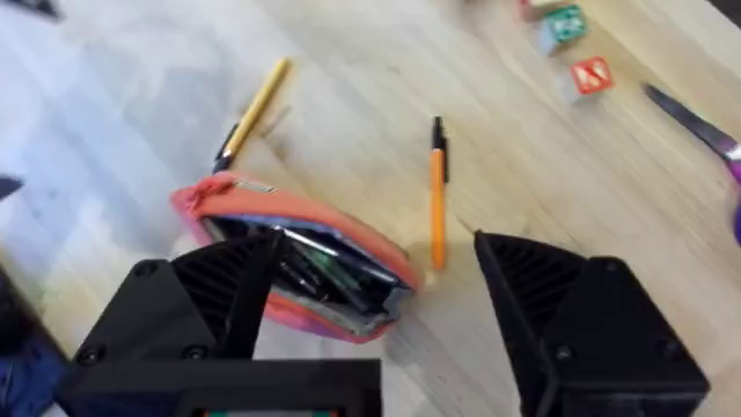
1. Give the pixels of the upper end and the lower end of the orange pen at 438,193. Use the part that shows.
439,117 and 438,269
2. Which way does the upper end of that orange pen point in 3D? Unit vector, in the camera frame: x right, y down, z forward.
x=0.02, y=-1.00, z=0.07
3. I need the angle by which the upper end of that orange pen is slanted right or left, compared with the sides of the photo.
0 degrees.
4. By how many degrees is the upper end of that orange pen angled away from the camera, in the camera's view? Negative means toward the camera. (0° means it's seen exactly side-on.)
6
